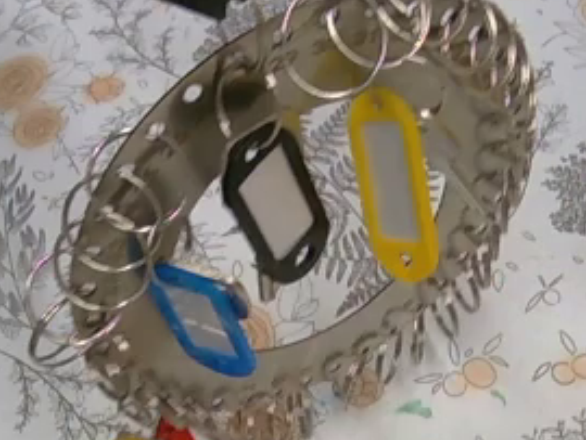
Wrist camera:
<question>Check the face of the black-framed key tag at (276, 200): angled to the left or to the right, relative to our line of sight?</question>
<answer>To the right</answer>
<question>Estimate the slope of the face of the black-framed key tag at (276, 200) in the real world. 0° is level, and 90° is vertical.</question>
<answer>66 deg</answer>
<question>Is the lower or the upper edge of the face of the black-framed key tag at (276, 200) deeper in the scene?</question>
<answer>The lower edge</answer>
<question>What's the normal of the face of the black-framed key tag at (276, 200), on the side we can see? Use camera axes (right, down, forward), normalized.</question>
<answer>[0.39, 0.29, -0.87]</answer>
